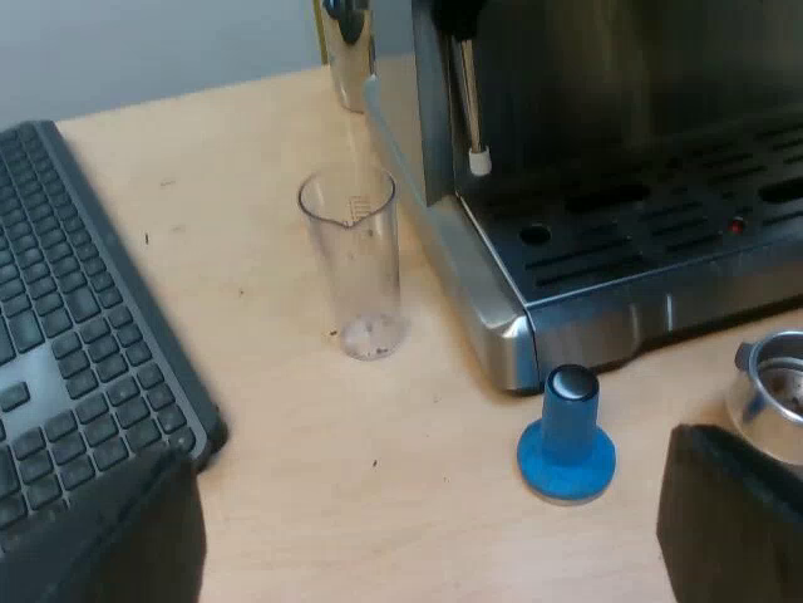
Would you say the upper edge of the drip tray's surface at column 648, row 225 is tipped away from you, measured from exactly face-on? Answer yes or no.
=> Yes.
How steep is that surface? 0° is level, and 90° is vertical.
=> 0°.
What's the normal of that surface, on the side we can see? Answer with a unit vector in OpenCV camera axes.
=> x=-0.08, y=-0.71, z=-0.70
